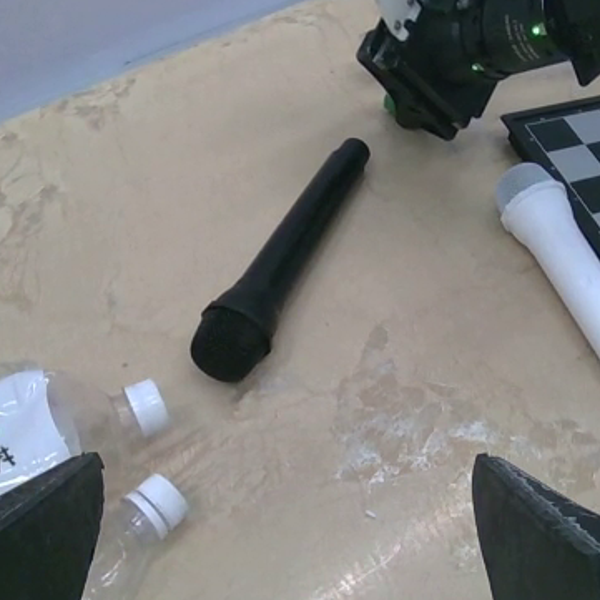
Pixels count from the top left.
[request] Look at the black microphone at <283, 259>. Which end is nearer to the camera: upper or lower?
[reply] lower
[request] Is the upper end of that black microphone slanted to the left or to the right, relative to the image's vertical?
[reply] right
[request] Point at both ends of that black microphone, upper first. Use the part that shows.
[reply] <360, 140> and <209, 375>
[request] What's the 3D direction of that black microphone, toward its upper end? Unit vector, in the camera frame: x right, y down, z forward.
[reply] (0.40, -0.68, 0.62)
